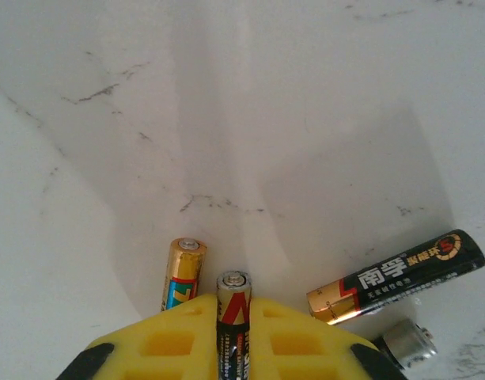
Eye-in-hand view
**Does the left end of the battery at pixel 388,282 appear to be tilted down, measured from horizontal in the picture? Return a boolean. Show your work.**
Ends: left 310,314; right 478,246
Result: true

